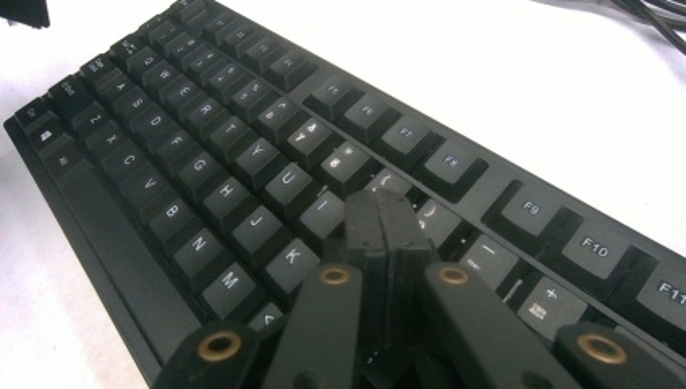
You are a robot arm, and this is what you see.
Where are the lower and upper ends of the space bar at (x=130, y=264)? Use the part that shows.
(x=184, y=349) and (x=72, y=173)
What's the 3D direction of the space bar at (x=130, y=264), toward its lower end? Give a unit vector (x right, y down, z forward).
x=0.69, y=0.55, z=-0.46
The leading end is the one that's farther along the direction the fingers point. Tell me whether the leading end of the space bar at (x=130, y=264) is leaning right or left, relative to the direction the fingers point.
Left
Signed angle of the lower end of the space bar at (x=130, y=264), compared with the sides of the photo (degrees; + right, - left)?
32
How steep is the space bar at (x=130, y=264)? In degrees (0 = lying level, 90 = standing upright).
0°
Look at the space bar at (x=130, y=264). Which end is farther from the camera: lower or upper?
Upper
